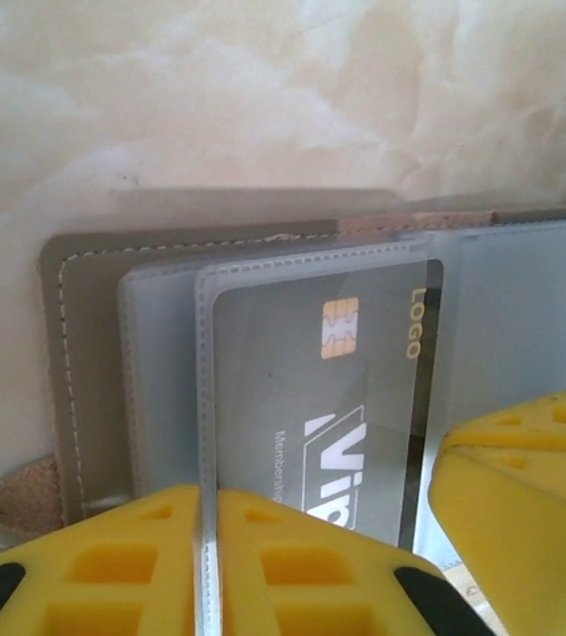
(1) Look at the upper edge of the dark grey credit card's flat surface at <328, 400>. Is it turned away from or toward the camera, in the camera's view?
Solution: toward the camera
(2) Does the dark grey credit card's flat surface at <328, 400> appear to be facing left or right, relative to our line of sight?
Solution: right
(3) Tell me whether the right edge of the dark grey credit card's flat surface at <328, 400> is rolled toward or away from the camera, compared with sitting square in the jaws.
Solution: away from the camera
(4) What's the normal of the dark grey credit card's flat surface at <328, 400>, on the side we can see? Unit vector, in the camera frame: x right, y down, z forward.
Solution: [0.54, 0.20, -0.82]
